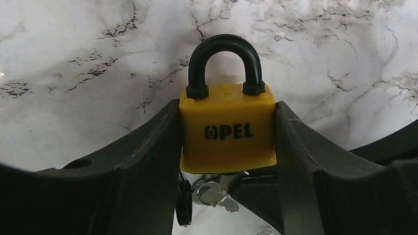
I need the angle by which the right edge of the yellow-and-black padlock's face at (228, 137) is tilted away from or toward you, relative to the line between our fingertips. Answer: 8° away
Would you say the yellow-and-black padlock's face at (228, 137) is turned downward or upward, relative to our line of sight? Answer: down
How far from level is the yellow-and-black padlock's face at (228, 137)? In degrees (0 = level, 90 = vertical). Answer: 20°
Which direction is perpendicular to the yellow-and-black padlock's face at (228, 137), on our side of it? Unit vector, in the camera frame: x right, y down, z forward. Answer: [0.03, 0.46, -0.89]
